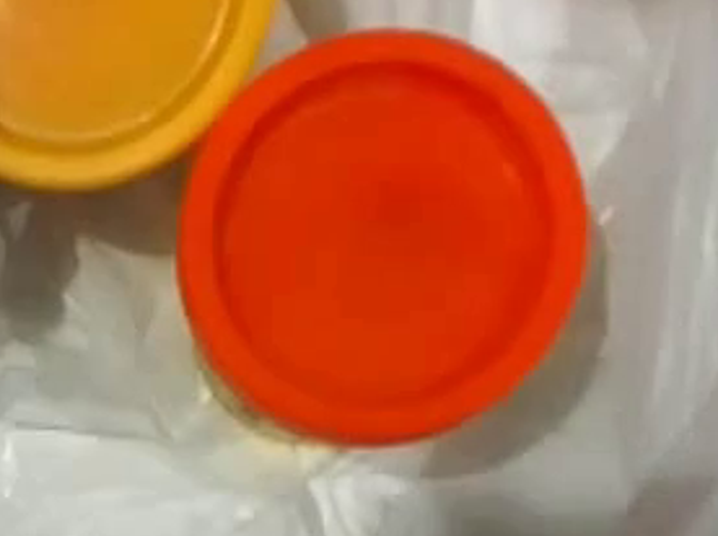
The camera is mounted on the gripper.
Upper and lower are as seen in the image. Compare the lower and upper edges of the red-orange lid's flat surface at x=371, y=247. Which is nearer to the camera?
lower
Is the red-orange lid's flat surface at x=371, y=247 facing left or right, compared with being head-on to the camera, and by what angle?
8 degrees right
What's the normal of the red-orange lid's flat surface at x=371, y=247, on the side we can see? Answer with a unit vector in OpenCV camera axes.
x=0.13, y=-0.16, z=-0.98
